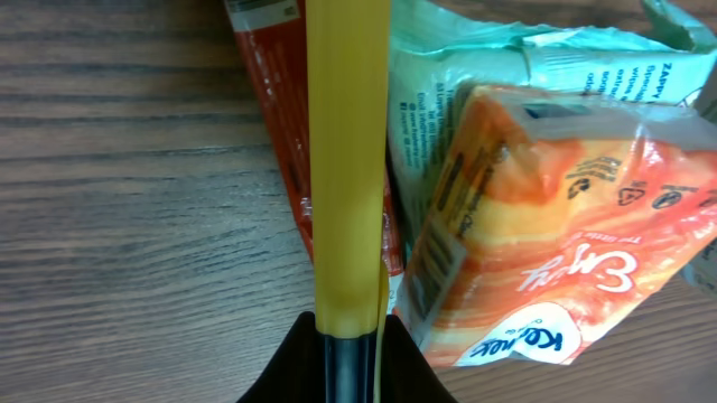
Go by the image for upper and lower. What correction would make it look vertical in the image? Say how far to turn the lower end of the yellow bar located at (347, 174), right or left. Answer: turn it left by 1°
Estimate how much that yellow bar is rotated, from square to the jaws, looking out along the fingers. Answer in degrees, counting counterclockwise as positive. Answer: 1
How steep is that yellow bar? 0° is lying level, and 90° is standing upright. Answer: 11°
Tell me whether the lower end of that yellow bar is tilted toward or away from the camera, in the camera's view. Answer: away
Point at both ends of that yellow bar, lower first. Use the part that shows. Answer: (349, 337) and (344, 0)
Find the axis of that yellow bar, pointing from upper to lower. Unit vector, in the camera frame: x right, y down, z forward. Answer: x=0.00, y=0.93, z=0.37
